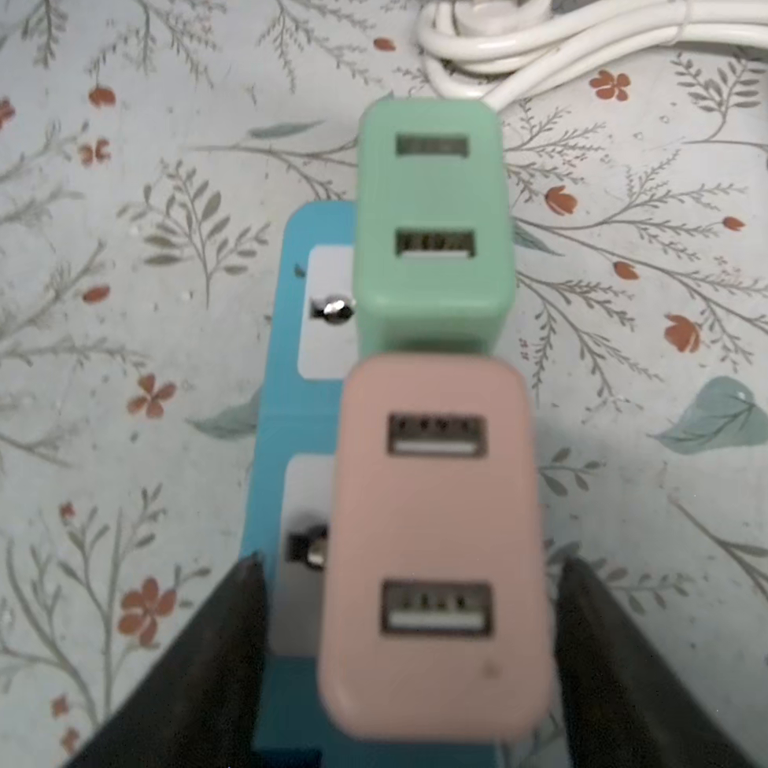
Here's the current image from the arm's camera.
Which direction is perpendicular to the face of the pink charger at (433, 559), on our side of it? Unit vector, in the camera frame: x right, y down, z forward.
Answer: x=-0.06, y=-0.32, z=-0.95
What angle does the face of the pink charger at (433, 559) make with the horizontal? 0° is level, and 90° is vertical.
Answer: 2 deg
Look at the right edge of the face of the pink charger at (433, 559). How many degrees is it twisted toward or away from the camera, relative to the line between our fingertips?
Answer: 1 deg toward the camera
